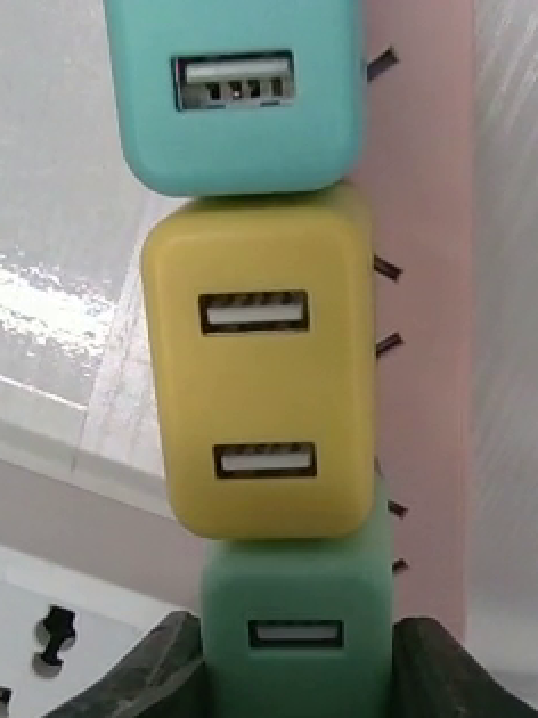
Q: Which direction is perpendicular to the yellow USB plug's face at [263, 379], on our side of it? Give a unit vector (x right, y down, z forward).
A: [-0.11, 0.26, -0.96]
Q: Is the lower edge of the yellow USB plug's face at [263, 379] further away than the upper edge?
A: yes
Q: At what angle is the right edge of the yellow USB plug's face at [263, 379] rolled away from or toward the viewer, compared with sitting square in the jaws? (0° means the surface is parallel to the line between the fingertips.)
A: 3° toward
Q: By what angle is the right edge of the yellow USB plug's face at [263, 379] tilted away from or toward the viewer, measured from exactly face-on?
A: 7° toward
